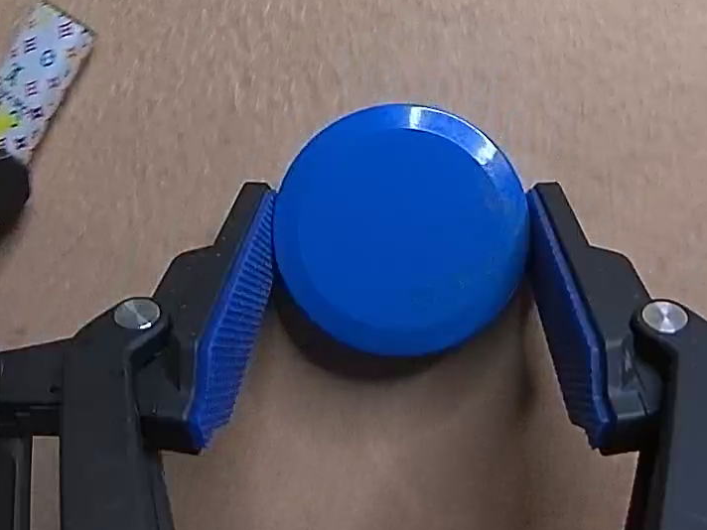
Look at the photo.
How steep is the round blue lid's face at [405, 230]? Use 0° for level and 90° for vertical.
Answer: 5°
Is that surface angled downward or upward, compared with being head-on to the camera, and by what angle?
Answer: 0°
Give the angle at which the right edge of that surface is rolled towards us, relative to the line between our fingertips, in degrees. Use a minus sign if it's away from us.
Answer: 3
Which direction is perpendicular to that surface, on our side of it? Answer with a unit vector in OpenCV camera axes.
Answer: x=-0.13, y=0.05, z=-0.99
